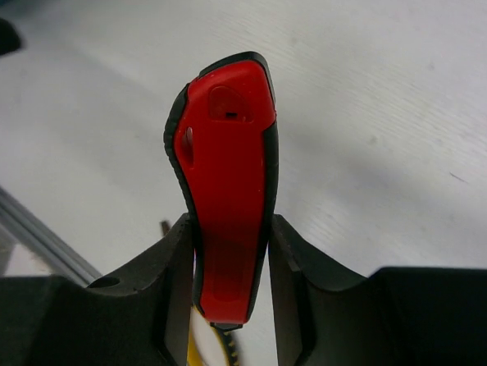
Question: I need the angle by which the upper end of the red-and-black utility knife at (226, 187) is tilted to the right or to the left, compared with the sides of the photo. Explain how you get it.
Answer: Ends: upper (222, 51); lower (230, 328)
Result: 2° left

